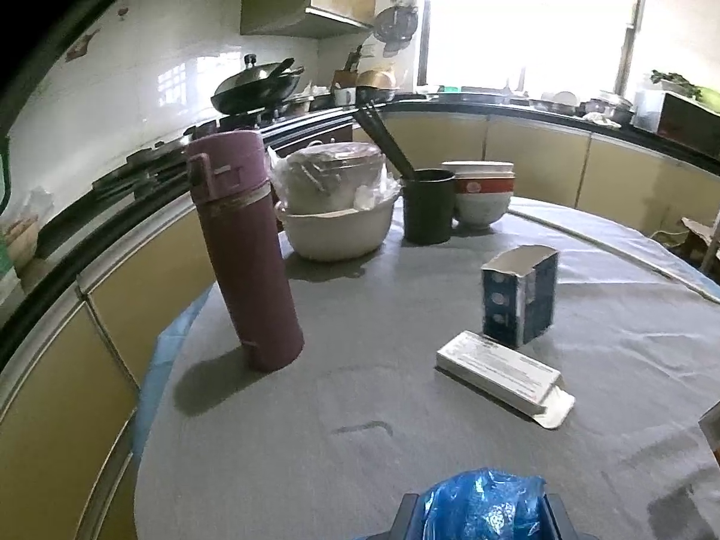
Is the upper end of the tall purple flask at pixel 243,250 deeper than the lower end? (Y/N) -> N
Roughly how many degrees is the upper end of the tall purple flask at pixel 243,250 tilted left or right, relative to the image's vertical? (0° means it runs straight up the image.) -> Left by 15 degrees
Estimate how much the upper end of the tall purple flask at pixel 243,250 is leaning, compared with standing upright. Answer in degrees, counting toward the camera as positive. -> 1
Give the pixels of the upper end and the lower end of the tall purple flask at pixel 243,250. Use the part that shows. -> 220,131 and 282,367
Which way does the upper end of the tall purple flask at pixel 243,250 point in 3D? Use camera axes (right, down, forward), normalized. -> (-0.11, -0.86, -0.49)
